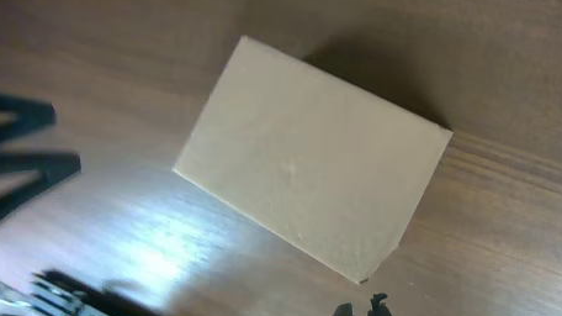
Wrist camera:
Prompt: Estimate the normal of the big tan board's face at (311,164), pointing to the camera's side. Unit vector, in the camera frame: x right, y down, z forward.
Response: [-0.40, -0.18, -0.90]

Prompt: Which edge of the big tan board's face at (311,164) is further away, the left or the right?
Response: left

